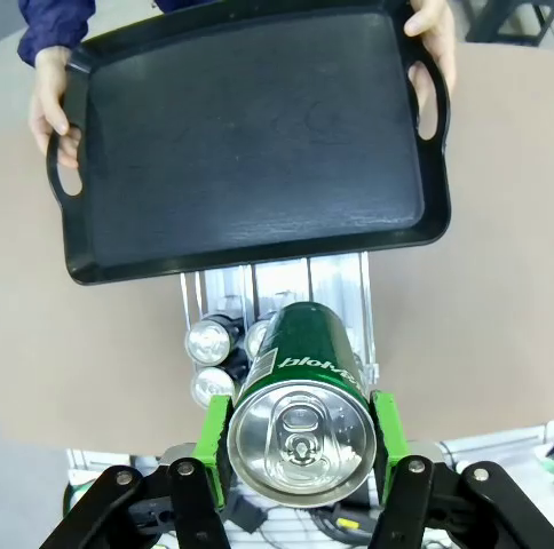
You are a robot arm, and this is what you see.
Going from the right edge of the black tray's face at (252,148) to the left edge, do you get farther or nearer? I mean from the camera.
Farther
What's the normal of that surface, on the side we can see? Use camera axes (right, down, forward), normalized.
(-0.14, 0.03, -0.99)
